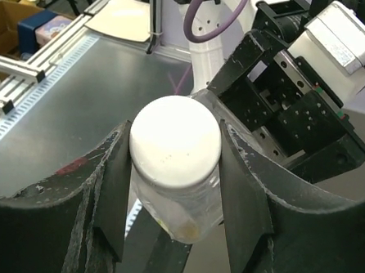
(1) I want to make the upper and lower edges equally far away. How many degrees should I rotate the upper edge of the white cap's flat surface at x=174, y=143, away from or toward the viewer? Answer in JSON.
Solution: {"turn": "toward", "degrees": 17}
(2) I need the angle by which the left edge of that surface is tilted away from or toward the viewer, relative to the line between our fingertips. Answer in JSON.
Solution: {"direction": "none", "degrees": 0}
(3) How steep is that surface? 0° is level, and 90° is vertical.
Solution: 18°
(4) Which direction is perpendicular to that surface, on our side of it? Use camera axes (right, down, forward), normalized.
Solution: [0.01, -0.32, -0.95]
